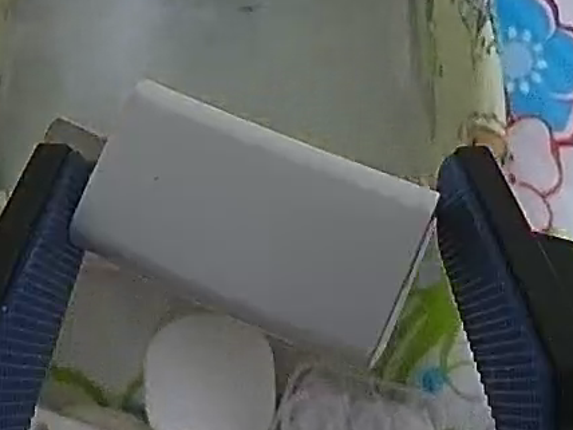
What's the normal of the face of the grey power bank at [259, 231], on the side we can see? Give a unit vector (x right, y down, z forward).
[-0.14, -0.05, -0.99]

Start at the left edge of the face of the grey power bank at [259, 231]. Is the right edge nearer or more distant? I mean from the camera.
Nearer.

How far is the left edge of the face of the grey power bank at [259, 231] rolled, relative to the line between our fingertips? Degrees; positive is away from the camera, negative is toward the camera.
10

